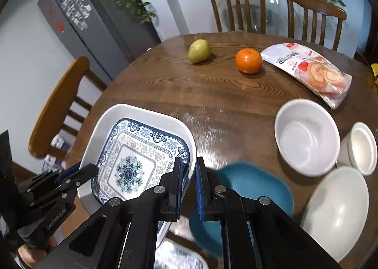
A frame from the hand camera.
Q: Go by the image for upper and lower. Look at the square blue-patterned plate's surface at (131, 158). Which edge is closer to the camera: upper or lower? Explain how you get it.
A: Normal (right, down, forward): [-0.31, -0.30, -0.90]
Result: Lower
